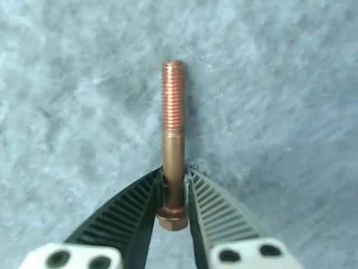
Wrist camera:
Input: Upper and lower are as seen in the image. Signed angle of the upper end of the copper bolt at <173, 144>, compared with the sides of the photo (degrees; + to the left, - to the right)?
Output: 2
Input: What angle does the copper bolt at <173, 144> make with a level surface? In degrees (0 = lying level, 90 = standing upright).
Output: 11 degrees
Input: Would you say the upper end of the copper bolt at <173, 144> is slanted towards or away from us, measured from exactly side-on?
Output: towards us
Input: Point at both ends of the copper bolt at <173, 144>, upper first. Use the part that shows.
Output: <170, 60> and <175, 230>
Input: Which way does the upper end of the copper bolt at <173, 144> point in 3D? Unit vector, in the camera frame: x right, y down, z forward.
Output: (-0.02, -0.96, -0.29)
